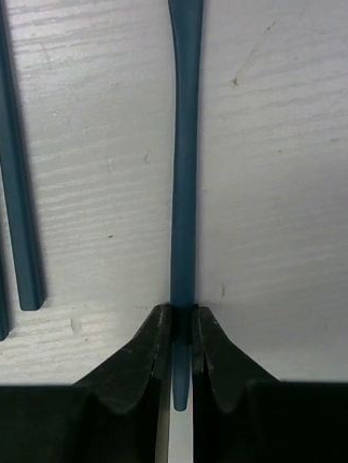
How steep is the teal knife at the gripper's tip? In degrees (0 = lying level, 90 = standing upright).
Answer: 1°
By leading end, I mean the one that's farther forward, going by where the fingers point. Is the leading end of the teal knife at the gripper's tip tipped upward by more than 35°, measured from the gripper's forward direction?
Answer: yes
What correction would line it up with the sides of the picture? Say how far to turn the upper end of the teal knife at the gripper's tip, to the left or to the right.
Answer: turn it 1° left
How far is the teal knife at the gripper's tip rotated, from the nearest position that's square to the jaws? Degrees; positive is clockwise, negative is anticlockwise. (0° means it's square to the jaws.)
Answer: 2
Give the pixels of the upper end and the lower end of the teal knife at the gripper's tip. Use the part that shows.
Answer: [189, 0] and [183, 306]
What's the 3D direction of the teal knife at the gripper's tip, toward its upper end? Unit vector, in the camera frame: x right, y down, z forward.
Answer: [0.01, -0.98, -0.21]
